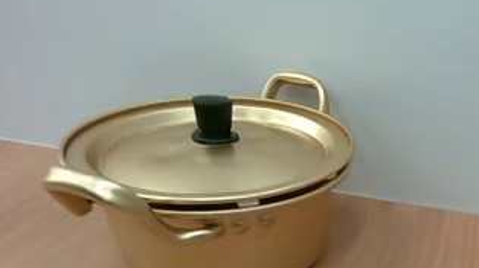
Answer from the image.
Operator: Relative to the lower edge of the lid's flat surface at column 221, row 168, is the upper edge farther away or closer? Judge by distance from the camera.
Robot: farther away
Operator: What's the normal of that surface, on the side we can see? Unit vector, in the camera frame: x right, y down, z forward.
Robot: (-0.06, -0.94, -0.33)
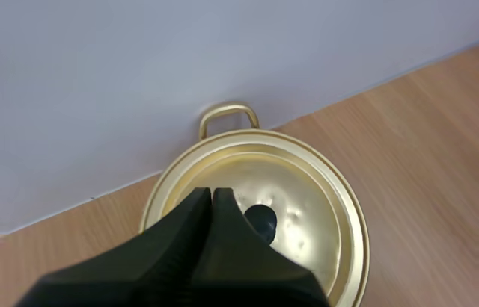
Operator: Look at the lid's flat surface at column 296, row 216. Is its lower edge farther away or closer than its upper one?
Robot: closer
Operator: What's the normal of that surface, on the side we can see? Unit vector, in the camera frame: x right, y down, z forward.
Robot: (0.07, -0.44, -0.89)
